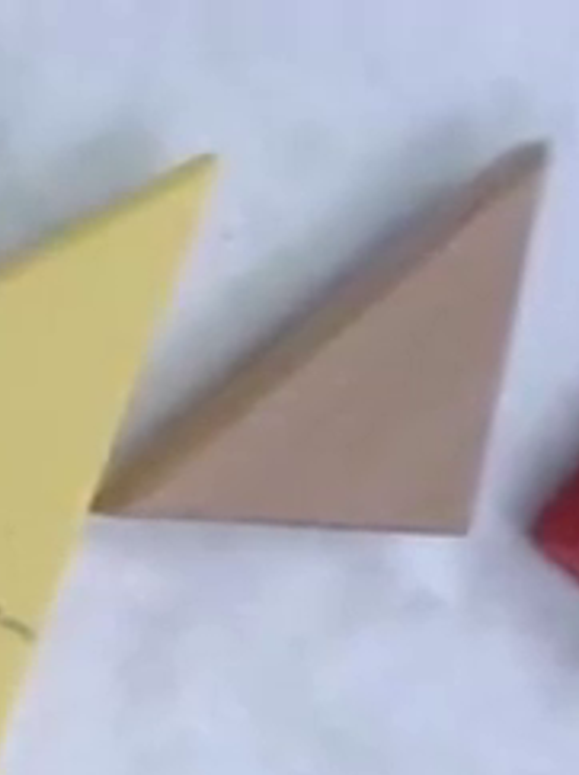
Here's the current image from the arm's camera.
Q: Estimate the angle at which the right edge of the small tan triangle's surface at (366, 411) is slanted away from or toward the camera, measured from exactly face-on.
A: 25° away.
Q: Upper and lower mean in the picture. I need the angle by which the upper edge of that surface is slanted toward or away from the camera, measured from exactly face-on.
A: 4° toward.
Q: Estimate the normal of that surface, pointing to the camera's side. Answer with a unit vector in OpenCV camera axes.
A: (0.39, 0.04, -0.92)
